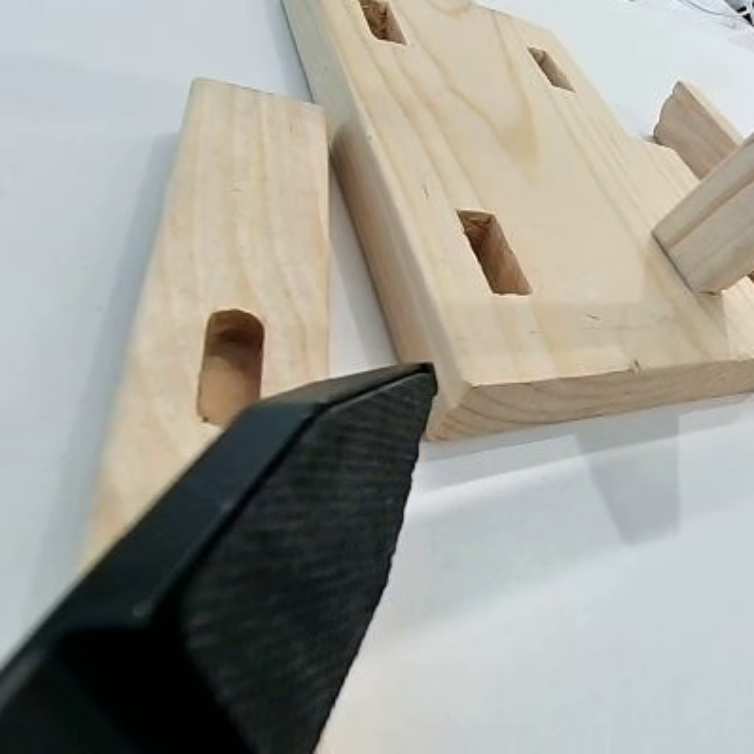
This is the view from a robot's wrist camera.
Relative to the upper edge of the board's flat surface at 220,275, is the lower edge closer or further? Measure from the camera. closer
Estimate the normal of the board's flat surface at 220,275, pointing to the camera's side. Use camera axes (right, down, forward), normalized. x=0.21, y=-0.61, z=-0.77
